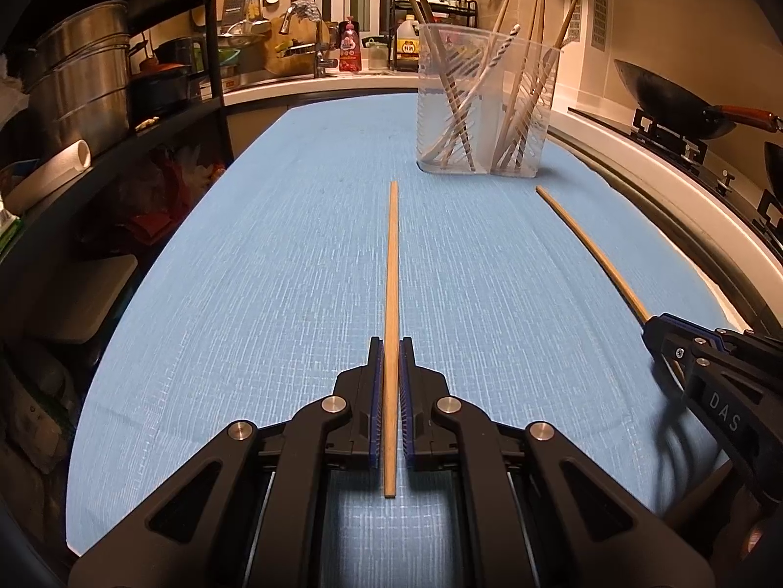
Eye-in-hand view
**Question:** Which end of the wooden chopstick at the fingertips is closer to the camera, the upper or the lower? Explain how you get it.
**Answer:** Ends: lower (388, 497); upper (394, 181)
Axis, upper to lower (right, down, forward): (-0.01, 0.70, -0.71)
Result: the lower end

